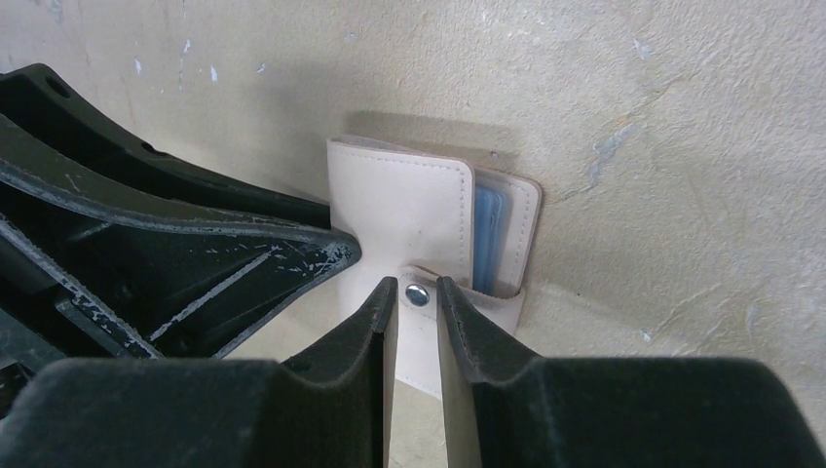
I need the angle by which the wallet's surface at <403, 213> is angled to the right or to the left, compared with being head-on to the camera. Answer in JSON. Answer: {"direction": "left", "degrees": 34}
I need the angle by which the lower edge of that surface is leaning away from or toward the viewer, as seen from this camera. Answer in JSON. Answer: {"direction": "away", "degrees": 26}
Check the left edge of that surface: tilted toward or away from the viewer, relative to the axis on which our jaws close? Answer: Away.
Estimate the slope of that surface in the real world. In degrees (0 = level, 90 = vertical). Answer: 4°.
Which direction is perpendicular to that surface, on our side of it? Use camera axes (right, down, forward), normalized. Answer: [-0.50, 0.41, -0.76]
